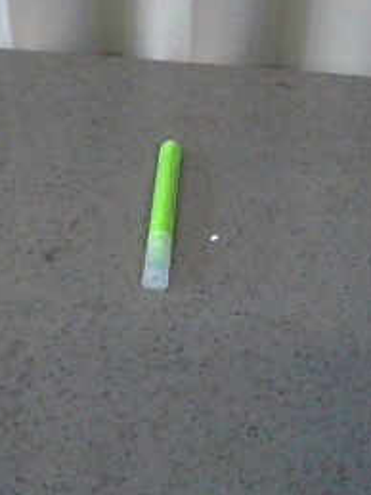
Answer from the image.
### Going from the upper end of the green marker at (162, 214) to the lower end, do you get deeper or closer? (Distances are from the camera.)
closer

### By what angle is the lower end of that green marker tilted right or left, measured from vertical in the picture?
7 degrees left

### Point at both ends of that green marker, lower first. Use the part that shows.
(153, 290) and (171, 140)

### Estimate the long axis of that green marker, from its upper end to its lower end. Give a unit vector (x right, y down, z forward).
[-0.06, 0.70, -0.71]

